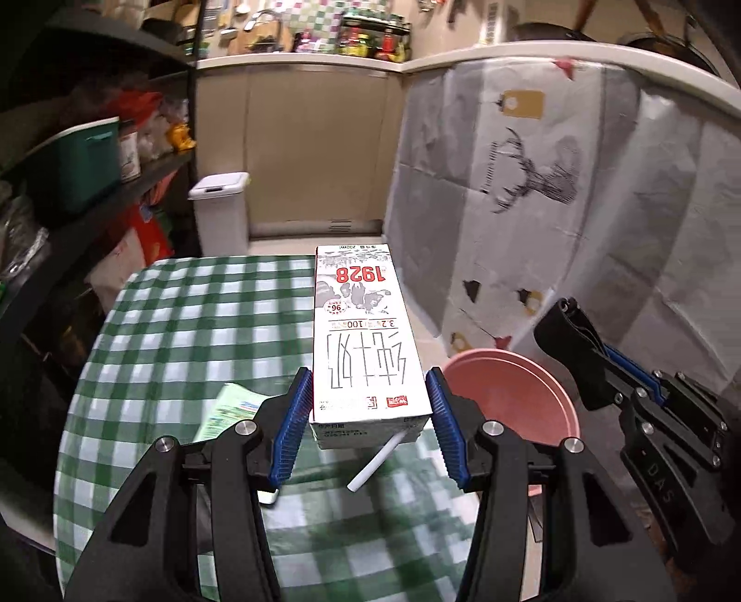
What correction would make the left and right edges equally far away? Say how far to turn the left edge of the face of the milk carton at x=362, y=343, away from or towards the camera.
turn it 2 deg away from the camera

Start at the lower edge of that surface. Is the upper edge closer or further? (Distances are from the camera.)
further

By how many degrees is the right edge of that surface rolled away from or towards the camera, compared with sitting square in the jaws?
2 deg away

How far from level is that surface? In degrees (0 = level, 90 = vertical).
8 deg

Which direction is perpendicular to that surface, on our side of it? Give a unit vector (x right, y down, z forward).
x=0.05, y=-0.71, z=-0.70

